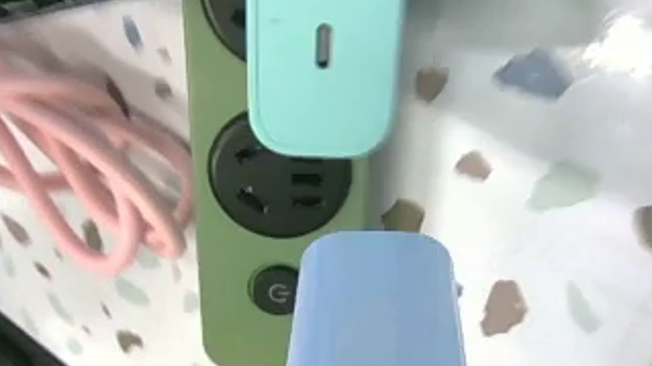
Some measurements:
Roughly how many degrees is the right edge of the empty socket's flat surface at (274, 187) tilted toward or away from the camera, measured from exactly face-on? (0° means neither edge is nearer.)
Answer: Toward by 4 degrees.
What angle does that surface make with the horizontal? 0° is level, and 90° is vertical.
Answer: 38 degrees.
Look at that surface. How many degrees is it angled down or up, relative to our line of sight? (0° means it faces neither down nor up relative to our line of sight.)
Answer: Down by 26 degrees.
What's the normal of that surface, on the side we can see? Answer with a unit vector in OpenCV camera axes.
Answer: x=-0.01, y=0.43, z=-0.90
